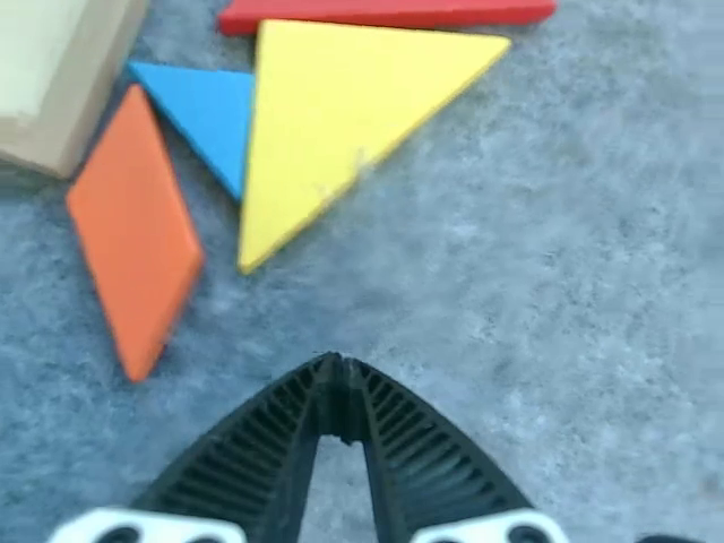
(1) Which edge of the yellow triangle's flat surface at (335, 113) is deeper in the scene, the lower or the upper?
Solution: upper
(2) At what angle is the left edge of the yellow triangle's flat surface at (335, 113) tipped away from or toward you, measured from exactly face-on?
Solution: 2° toward
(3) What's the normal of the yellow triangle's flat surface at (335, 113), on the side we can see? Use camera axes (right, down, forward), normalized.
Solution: x=0.07, y=-0.14, z=-0.99
